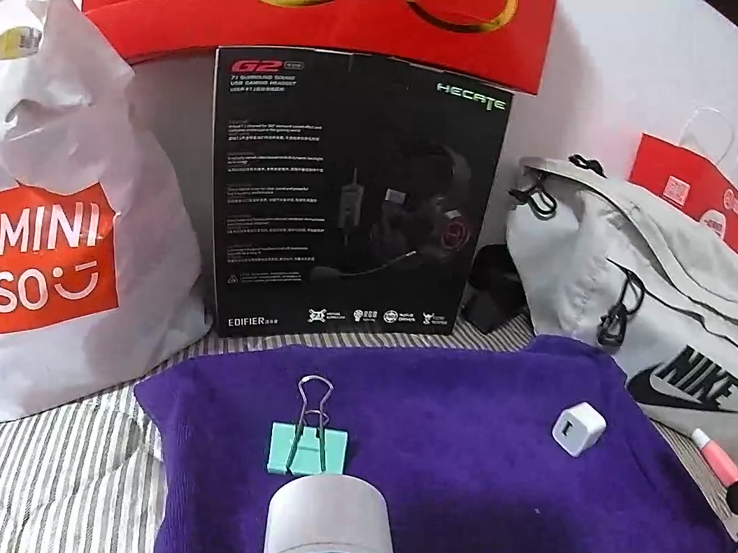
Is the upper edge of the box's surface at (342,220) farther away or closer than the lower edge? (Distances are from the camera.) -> closer
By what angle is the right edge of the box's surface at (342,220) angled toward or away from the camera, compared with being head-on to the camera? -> 13 degrees away
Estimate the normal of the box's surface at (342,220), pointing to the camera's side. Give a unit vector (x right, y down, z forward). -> x=0.27, y=0.41, z=-0.87
